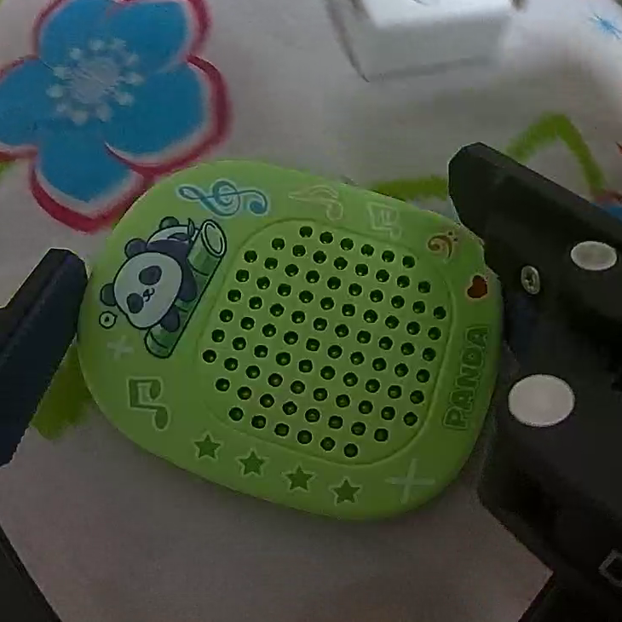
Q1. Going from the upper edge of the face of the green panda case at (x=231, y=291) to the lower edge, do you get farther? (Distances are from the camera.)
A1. No

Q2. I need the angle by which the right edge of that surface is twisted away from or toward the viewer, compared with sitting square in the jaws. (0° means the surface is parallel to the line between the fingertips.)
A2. Toward by 2 degrees

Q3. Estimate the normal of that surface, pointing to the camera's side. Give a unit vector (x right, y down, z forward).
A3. x=0.02, y=-0.22, z=-0.97

